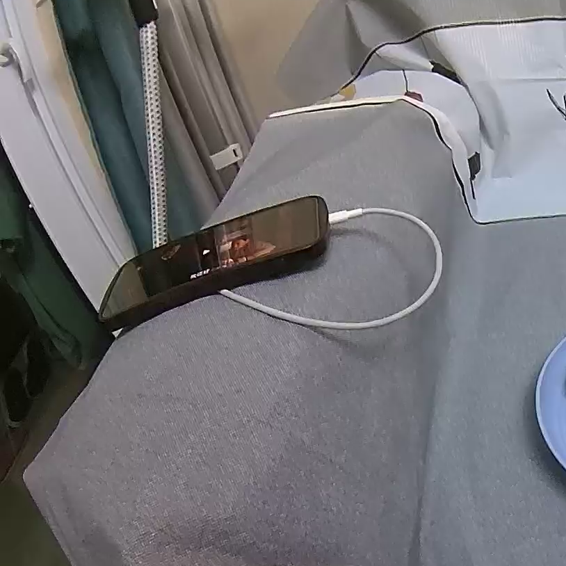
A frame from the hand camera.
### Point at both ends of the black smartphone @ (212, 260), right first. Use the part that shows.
(332, 224) and (98, 308)

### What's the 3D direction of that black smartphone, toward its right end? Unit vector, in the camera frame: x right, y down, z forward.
[0.96, -0.25, -0.16]

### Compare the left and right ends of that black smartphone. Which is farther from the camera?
Left.

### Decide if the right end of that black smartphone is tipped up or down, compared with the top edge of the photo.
Up.

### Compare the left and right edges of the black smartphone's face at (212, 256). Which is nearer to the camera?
Right.

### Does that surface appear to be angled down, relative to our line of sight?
No.

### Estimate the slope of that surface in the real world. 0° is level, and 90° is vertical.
8°.

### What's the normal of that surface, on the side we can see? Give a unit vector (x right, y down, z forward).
[-0.30, -0.79, -0.54]

